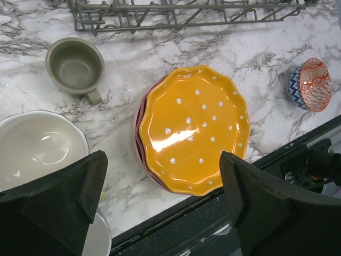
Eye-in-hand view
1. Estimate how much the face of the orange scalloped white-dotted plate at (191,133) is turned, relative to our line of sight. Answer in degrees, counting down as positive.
2
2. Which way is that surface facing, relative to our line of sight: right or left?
Right
